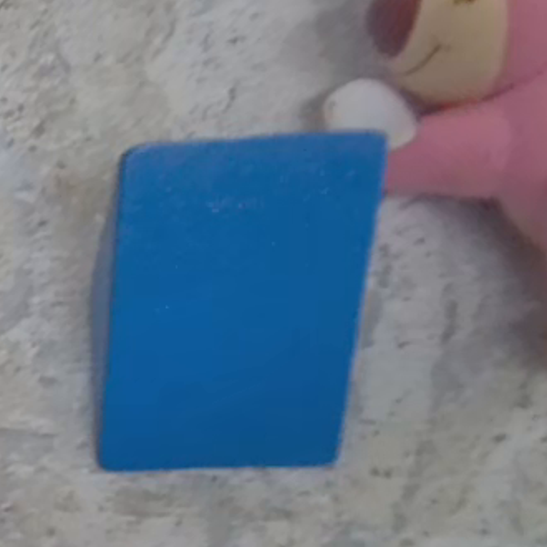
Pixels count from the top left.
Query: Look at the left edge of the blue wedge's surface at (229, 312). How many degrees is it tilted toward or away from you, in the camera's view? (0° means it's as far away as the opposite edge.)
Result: 14° toward
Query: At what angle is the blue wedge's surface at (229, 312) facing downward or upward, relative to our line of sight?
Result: 14° down
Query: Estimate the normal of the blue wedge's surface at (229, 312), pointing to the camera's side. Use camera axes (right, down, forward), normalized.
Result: [0.27, 0.21, -0.94]
